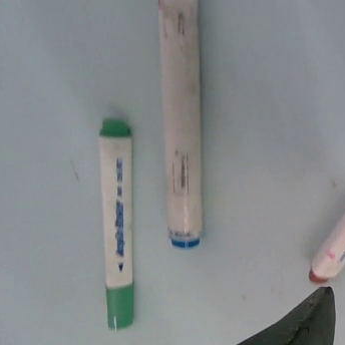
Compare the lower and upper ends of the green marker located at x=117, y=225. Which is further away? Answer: Lower.
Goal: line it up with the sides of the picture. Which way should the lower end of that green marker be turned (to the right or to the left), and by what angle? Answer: Turn it left by 2 degrees.
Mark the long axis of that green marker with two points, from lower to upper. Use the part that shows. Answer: x=121, y=329 and x=114, y=120
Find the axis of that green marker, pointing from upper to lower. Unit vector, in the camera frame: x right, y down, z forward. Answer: [-0.05, 0.93, 0.36]
